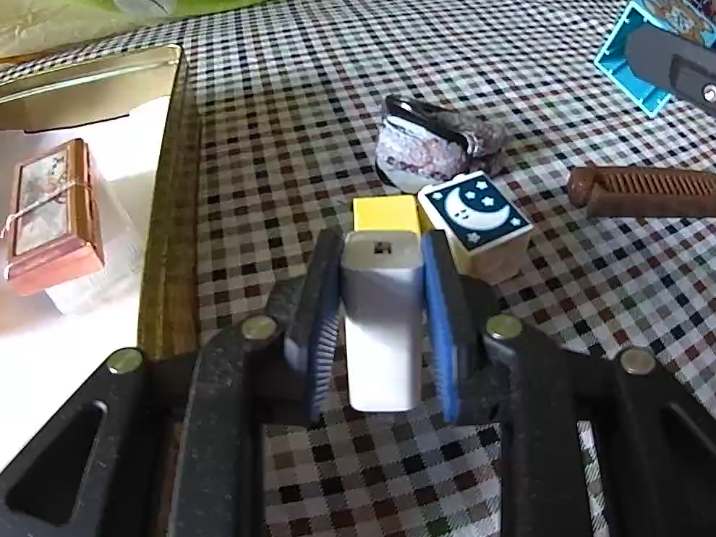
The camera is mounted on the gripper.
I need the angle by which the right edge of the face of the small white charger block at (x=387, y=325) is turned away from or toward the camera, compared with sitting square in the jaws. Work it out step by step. Normal (right, down, forward): x=-0.01, y=0.46, z=-0.89
Line between the fingertips: x=1.00, y=0.01, z=-0.04
Result: 1° away
